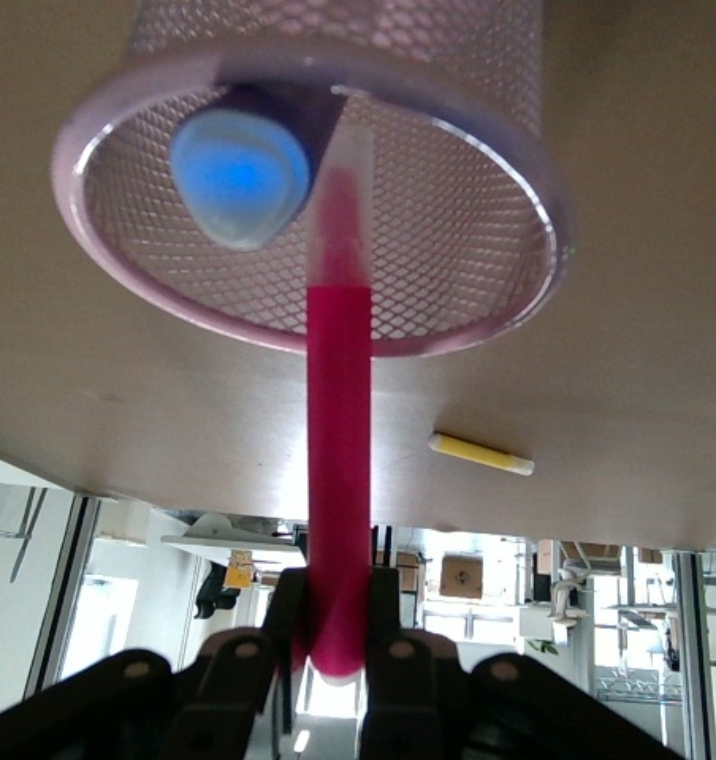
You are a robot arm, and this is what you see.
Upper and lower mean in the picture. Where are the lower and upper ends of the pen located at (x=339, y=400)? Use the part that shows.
(x=340, y=678) and (x=339, y=128)
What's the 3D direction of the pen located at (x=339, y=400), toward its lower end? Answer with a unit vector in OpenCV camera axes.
x=0.00, y=0.99, z=0.17
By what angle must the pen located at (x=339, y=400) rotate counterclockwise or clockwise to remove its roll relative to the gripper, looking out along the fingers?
Turn it 1° counterclockwise
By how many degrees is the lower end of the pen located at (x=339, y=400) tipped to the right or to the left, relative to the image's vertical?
0°
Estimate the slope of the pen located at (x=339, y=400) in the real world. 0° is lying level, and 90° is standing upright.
60°
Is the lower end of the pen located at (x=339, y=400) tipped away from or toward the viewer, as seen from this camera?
Away from the viewer
